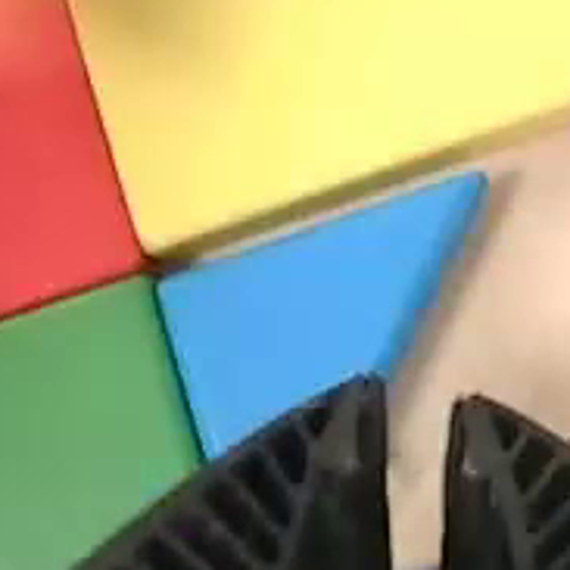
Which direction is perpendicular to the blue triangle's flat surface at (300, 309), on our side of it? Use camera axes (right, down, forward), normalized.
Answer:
(-0.22, -0.20, -0.96)
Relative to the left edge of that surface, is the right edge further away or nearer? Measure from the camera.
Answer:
Nearer.
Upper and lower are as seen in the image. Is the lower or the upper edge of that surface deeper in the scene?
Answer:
The upper edge.
